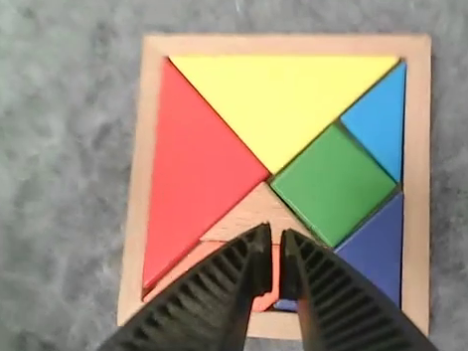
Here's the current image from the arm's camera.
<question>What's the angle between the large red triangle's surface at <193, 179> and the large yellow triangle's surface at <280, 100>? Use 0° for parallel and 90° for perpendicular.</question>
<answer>1 degree.</answer>
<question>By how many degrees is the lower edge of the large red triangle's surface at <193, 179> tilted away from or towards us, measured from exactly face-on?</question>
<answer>Towards us by 5 degrees.</answer>
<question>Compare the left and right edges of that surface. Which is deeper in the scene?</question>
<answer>The left edge.</answer>
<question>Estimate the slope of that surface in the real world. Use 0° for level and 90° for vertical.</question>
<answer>2 degrees.</answer>
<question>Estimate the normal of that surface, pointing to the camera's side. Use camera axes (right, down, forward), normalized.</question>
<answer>(-0.33, -0.08, -0.94)</answer>
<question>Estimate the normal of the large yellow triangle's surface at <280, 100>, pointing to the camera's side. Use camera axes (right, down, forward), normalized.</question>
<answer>(-0.33, -0.11, -0.94)</answer>
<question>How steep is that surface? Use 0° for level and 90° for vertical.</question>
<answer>3 degrees.</answer>
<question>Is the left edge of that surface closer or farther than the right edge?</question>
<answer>Farther.</answer>
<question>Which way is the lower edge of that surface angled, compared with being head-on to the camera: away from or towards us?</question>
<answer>Towards us.</answer>
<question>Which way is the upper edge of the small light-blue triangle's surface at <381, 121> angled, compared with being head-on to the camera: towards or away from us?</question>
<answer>Away from us.</answer>
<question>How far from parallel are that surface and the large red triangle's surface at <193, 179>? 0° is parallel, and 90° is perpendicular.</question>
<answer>2 degrees.</answer>
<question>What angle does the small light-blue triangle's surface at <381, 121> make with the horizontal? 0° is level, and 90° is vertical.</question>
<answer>0 degrees.</answer>
